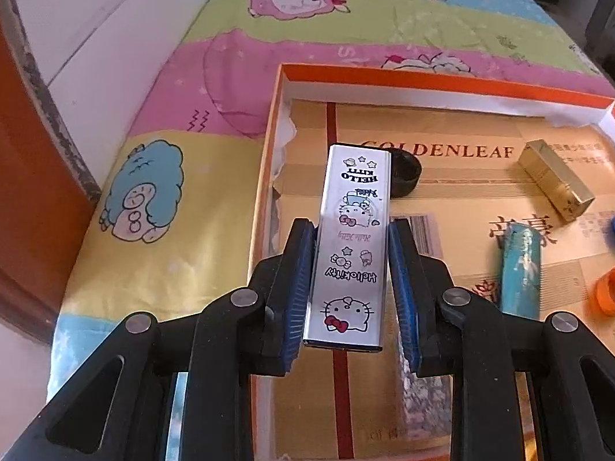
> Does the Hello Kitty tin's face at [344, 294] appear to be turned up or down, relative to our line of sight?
Up
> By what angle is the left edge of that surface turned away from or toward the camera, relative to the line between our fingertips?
2° toward the camera
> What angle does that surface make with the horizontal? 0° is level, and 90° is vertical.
10°
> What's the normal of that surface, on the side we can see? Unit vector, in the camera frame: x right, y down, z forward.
x=-0.06, y=-0.34, z=-0.94
